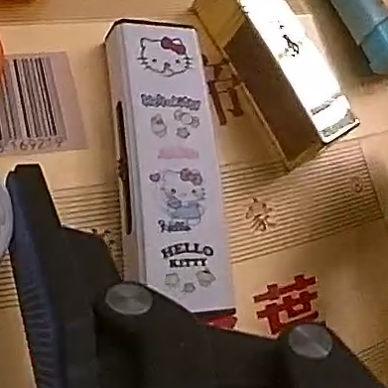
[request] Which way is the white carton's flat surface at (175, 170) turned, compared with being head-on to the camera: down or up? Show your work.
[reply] Normal (right, down, forward): [0.45, -0.31, -0.84]
Result: Up
